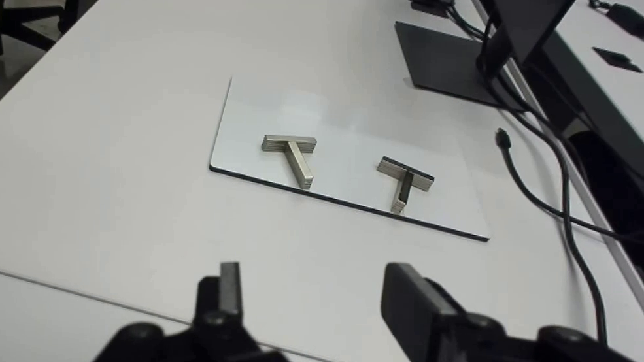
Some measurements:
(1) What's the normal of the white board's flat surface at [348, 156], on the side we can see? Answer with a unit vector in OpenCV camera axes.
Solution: [0.34, -0.74, -0.58]
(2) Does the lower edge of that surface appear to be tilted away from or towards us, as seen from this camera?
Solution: towards us
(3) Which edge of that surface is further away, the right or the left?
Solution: the right edge
